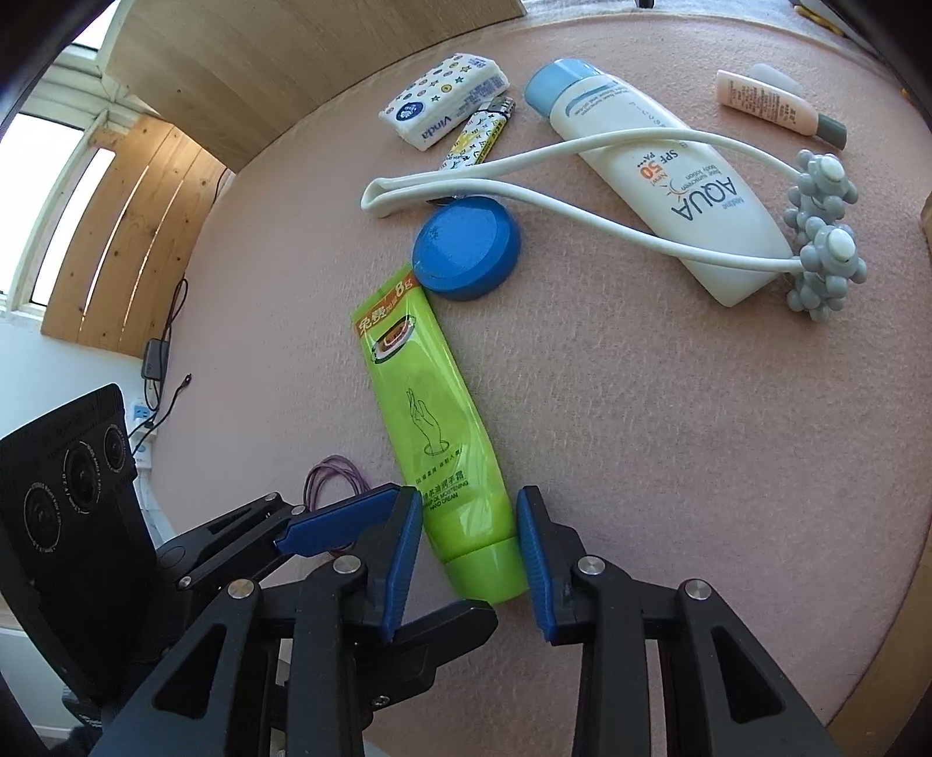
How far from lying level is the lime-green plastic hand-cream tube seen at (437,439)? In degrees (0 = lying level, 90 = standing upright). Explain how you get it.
Ends: upper (383,273); lower (498,602)
Axis, lower to upper (right, down, forward): [-0.34, -0.82, 0.47]
Up: [-0.49, -0.21, -0.85]
Result: 4 deg
